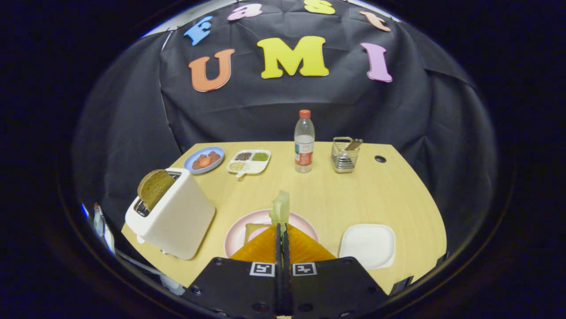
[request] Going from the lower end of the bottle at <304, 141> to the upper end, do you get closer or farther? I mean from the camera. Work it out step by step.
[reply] Ends: upper <304, 109>; lower <303, 172>
Axis, lower to upper (right, down, forward): x=-0.04, y=-0.88, z=-0.47
Result: closer
